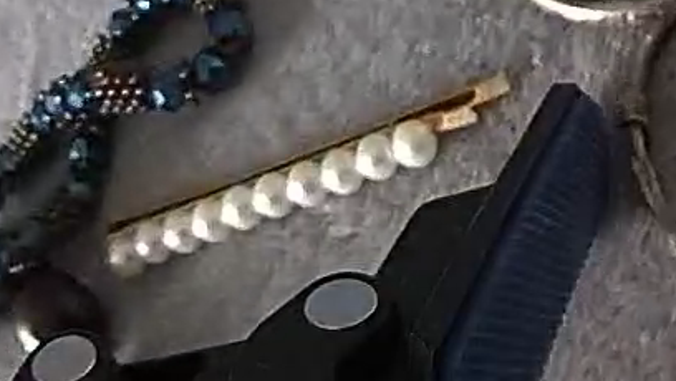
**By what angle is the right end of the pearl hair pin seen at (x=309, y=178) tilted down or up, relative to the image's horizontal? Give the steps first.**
Ends: right (x=514, y=90); left (x=106, y=261)
Result: 23° up

